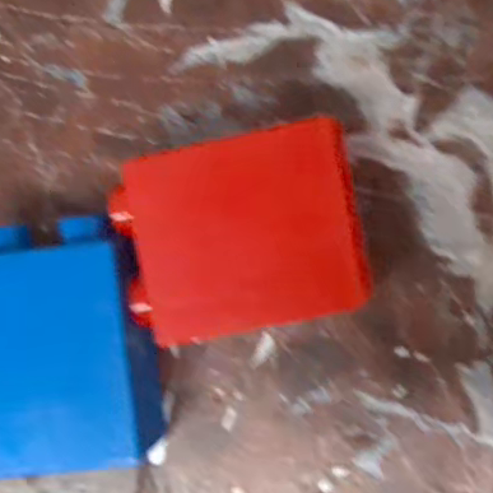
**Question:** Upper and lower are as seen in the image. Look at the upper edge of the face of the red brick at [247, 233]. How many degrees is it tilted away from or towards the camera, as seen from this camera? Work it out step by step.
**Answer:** Normal (right, down, forward): [-0.24, 0.07, -0.97]
Result: towards the camera by 3°

